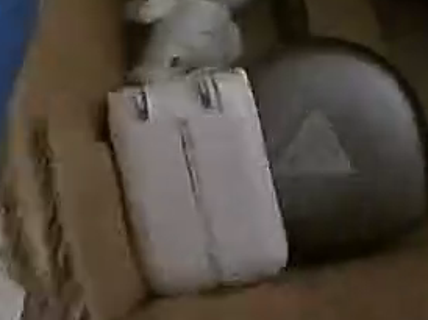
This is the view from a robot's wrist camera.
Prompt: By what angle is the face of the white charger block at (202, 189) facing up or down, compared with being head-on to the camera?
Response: Down by 5°

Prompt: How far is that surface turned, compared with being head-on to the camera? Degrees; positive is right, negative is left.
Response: -2

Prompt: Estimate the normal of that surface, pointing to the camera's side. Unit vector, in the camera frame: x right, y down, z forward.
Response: x=-0.03, y=0.06, z=-1.00

